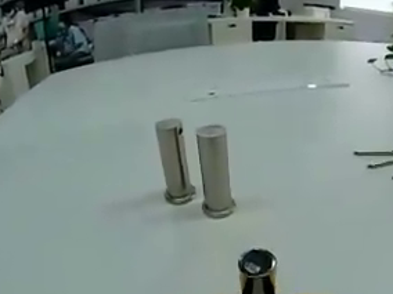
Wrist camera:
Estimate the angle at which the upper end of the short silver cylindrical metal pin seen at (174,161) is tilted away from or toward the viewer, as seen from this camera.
Toward by 29°.
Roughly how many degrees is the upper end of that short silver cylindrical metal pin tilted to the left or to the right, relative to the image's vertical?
Left by 9°.
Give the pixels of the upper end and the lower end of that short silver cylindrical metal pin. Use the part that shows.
(167,119) and (181,204)
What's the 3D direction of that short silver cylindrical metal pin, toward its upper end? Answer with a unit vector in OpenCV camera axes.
(-0.10, -0.89, -0.45)
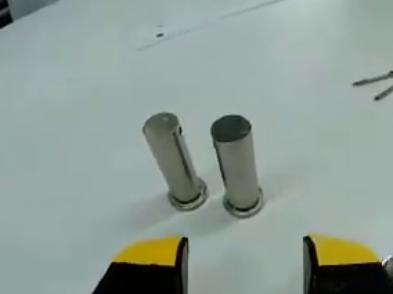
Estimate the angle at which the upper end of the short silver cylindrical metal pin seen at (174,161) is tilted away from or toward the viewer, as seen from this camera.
Toward by 47°.
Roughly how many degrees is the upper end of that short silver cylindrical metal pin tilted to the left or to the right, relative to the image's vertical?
Left by 22°.
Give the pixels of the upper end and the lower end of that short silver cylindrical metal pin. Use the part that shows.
(156,113) and (194,209)
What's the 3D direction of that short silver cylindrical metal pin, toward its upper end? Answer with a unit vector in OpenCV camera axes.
(-0.21, -0.70, -0.69)
